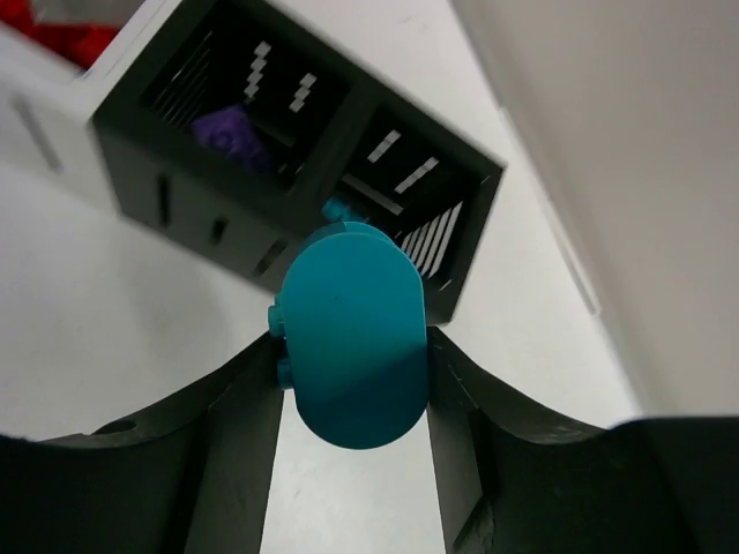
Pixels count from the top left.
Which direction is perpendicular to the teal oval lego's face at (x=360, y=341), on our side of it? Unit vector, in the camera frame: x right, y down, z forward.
(0.07, 0.13, -0.99)
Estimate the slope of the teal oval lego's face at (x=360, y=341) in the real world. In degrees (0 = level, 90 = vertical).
27°.
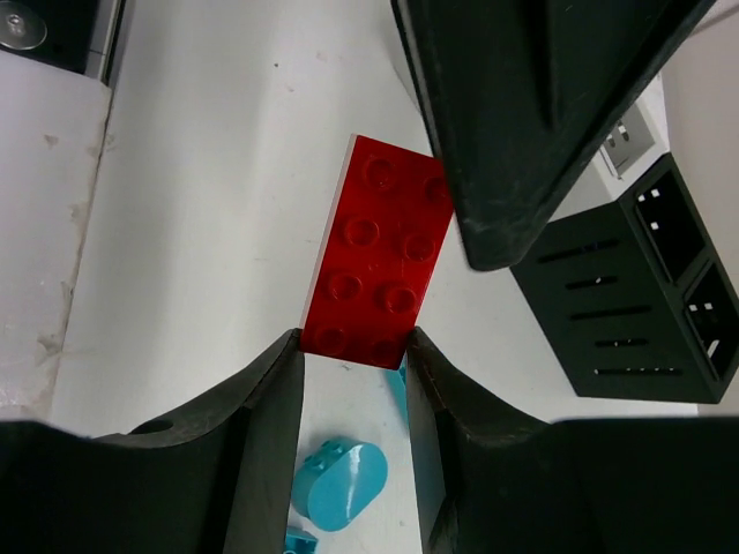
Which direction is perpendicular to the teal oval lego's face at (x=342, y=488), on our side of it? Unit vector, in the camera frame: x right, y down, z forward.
(0.48, -0.20, -0.85)
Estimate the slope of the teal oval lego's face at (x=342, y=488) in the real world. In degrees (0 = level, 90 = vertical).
2°.
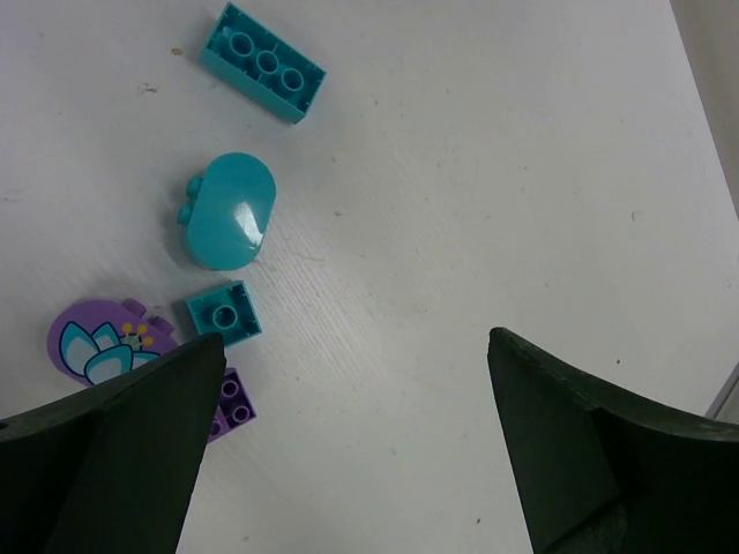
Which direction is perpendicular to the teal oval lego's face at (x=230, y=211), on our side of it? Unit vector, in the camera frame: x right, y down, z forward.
(0.46, 0.01, -0.89)
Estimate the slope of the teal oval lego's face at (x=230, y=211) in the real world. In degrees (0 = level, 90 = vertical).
1°.
